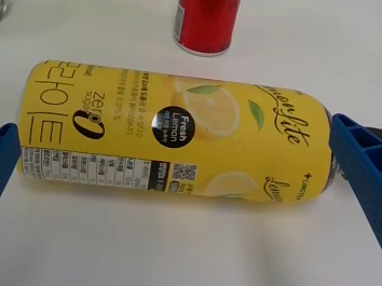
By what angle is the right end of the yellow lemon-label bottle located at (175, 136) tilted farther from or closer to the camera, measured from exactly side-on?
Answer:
Farther by 6 deg.
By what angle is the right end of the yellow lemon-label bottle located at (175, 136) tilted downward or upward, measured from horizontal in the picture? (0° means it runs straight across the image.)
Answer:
Down by 7 deg.
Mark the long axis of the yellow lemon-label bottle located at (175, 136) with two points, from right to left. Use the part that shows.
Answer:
(335, 154) and (18, 117)
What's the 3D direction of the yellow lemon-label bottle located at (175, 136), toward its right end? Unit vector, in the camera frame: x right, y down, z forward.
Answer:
(0.99, 0.10, 0.12)
